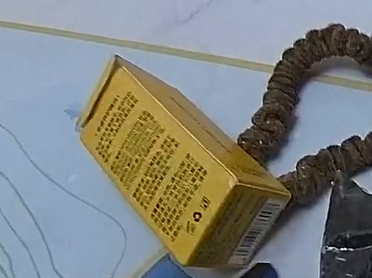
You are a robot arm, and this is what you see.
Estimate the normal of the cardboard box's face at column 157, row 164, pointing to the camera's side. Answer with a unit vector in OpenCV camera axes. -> x=-0.65, y=-0.20, z=-0.73
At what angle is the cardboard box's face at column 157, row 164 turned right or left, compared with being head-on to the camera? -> 44° left
